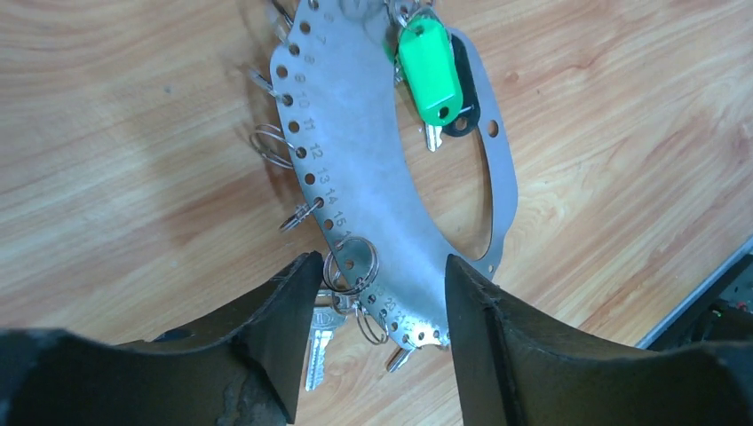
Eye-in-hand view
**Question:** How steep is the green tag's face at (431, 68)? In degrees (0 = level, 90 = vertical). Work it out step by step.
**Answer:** Normal (right, down, forward): x=0.27, y=0.47, z=-0.84
Up: x=0.44, y=0.21, z=-0.87
Result: 18 degrees

